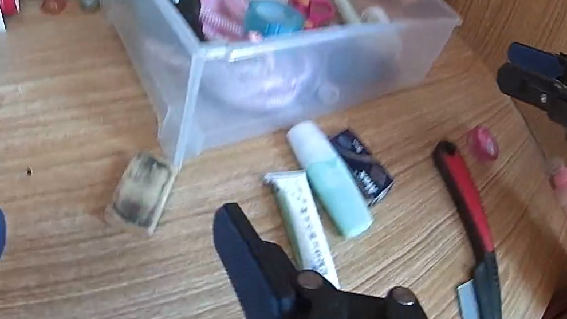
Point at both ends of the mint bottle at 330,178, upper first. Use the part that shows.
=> 297,123 and 358,235
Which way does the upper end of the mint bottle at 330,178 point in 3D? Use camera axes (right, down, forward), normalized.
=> x=-0.47, y=-0.82, z=0.34
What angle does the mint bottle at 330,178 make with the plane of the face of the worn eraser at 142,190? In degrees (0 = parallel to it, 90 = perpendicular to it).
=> 4 deg
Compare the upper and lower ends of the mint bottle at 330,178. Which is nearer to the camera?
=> the lower end
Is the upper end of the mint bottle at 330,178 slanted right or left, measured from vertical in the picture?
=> left
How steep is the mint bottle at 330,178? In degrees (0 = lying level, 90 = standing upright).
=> 3 deg
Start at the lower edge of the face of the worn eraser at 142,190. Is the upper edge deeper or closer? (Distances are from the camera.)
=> deeper
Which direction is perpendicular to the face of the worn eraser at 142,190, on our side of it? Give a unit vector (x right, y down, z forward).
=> x=0.32, y=-0.57, z=-0.75
